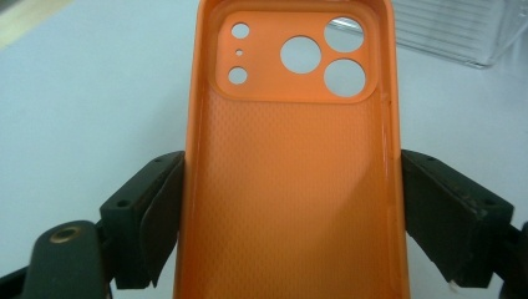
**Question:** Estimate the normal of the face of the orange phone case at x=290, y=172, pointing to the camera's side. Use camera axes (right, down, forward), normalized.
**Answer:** [-0.02, -0.18, -0.98]

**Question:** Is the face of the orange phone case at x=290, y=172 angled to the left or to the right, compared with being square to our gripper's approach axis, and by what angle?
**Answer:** 1 deg to the left

